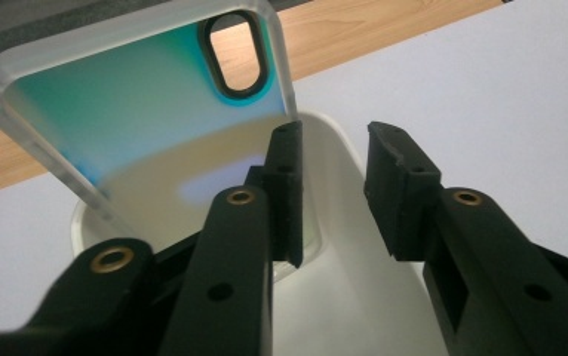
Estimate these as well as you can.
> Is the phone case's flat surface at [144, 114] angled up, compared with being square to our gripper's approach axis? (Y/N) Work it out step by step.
Normal (right, down, forward): x=0.41, y=0.67, z=-0.61
Fingers: x=0.09, y=-0.30, z=0.95
Result: N
